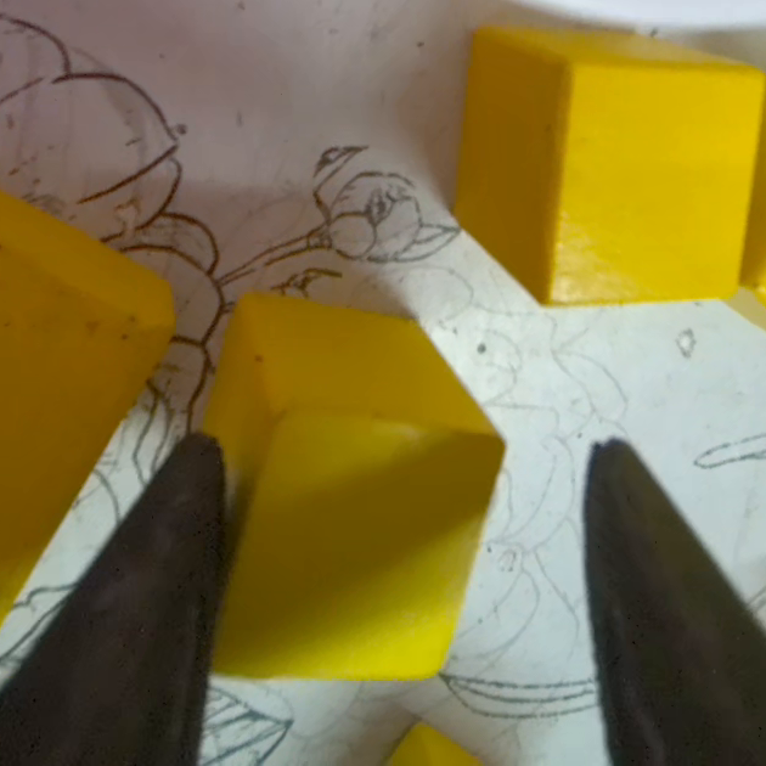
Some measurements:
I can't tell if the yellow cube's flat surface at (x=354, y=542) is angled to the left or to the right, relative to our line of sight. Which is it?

to the right

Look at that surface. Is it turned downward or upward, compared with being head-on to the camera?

downward

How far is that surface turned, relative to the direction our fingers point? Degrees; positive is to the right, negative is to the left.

18

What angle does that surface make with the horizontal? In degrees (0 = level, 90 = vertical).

2 degrees

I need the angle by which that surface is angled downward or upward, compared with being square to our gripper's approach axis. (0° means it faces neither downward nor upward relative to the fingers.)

21 degrees upward

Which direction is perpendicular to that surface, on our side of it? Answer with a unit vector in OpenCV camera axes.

x=0.26, y=0.46, z=-0.85

